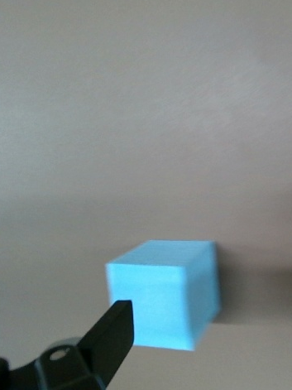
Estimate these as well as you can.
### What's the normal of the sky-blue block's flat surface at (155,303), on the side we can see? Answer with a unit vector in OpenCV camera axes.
[-0.50, 0.09, -0.86]

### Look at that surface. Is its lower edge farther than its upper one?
Yes

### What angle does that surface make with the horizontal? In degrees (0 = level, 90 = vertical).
3°

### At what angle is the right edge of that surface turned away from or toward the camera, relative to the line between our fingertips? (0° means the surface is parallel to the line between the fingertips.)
Toward the camera by 12°

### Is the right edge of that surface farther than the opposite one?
No

